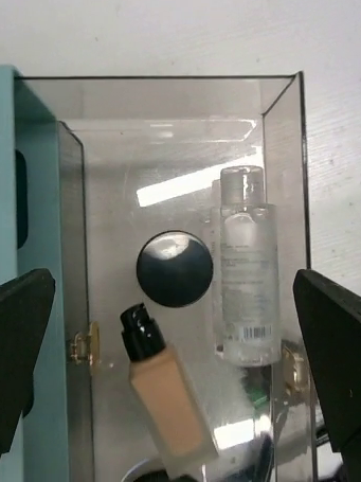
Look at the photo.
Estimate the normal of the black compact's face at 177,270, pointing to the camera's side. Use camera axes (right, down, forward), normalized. x=0.02, y=0.00, z=-1.00
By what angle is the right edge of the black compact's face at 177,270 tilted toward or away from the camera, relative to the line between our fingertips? 4 deg away
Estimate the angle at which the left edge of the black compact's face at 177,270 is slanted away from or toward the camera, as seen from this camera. 1 deg toward
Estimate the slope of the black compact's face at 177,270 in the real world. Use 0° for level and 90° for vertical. 2 deg
